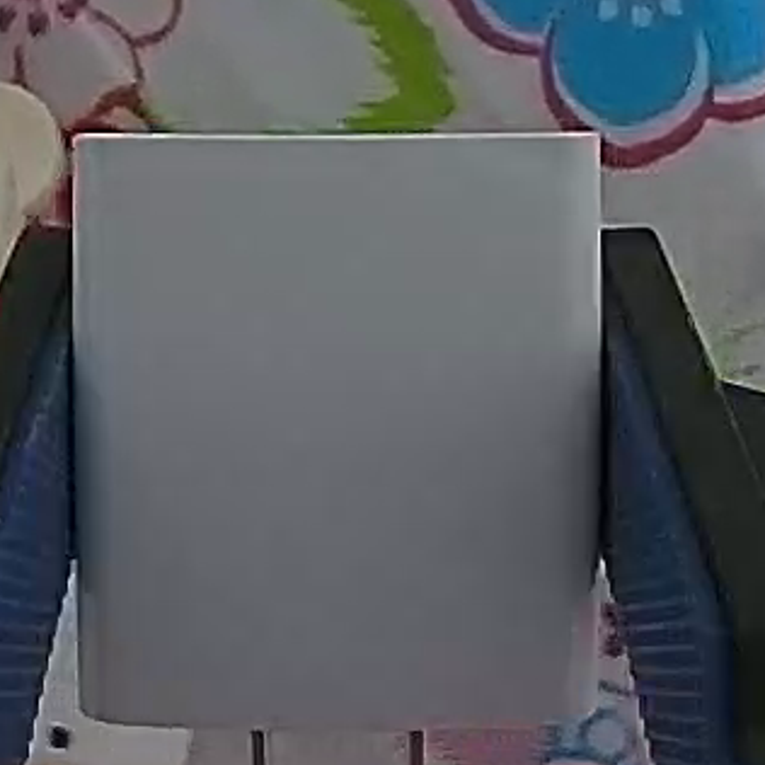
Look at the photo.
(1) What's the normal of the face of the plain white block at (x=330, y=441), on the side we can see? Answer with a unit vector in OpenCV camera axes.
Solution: [0.01, 0.14, -0.99]
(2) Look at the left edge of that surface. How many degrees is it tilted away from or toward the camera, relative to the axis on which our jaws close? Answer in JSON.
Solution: {"direction": "away", "degrees": 1}
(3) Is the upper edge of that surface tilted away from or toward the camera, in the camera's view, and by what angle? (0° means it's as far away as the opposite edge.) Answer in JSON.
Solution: {"direction": "toward", "degrees": 10}
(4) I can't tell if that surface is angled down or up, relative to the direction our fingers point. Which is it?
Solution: Up.
